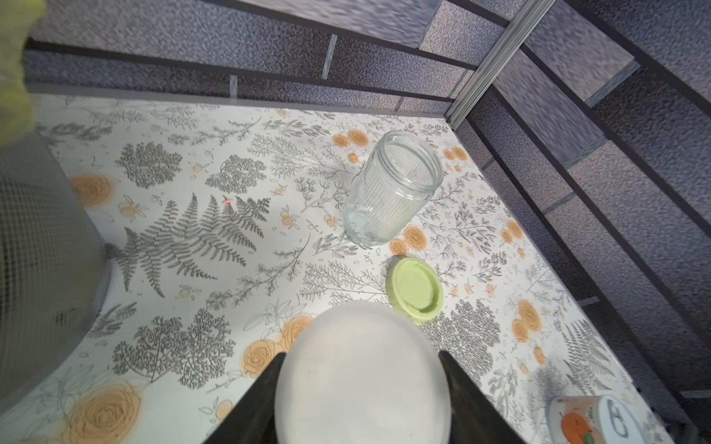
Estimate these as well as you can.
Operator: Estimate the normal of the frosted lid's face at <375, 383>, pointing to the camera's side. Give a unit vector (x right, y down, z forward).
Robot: x=0.06, y=-0.63, z=-0.77
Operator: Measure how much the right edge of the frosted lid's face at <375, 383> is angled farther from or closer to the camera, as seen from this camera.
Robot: 7° farther
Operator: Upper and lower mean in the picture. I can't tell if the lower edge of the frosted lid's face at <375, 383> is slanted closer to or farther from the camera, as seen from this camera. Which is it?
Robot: Closer
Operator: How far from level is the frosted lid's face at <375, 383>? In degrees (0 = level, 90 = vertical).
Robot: 19°
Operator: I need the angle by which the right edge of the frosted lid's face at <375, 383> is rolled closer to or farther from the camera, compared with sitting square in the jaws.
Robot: 4° farther
